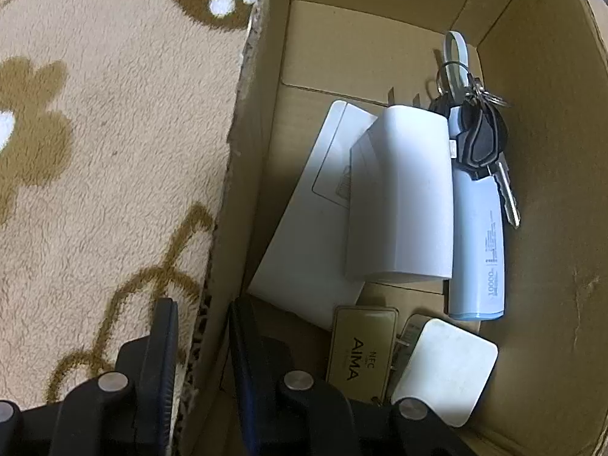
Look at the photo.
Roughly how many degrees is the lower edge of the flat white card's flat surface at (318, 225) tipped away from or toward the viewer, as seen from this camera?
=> 11° toward.
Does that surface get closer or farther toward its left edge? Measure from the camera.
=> Closer.
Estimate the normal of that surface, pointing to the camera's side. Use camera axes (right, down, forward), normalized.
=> (0.14, -0.18, -0.97)
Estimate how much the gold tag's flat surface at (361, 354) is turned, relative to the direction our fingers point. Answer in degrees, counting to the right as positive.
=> -17
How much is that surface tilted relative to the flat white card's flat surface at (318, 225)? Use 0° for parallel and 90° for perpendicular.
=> 9°.
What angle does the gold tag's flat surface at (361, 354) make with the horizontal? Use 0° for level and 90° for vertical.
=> 9°.
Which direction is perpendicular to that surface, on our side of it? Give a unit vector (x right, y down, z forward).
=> (0.01, -0.10, -1.00)
